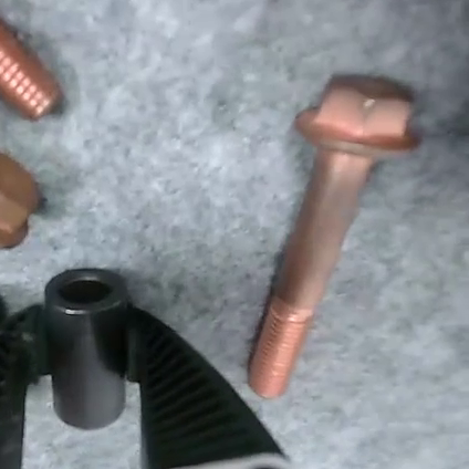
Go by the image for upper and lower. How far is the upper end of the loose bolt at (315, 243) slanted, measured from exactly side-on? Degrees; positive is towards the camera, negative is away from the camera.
28
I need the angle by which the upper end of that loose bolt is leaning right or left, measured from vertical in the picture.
21° right
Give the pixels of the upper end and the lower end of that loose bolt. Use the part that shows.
(378, 76) and (258, 394)
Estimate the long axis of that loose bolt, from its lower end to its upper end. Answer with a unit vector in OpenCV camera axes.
[0.23, -0.86, -0.45]
